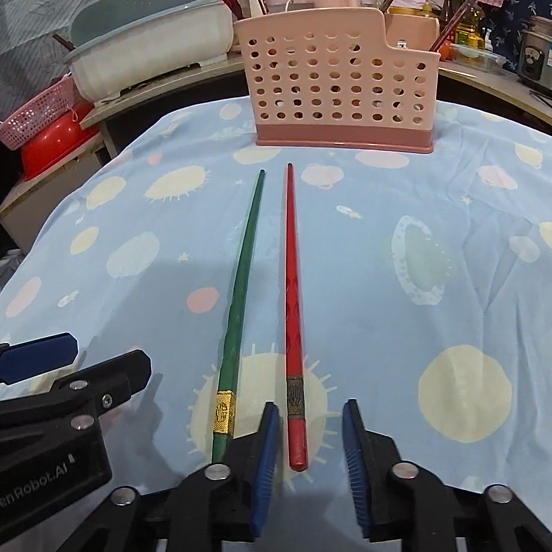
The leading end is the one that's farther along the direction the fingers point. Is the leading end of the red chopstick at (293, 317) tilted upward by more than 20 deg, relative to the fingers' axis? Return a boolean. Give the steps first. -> Ends: upper (290, 163); lower (298, 471)
Axis, lower to upper (right, down, forward): [0.01, -0.72, 0.69]
Fingers: [0.11, -0.07, 0.99]
Result: true
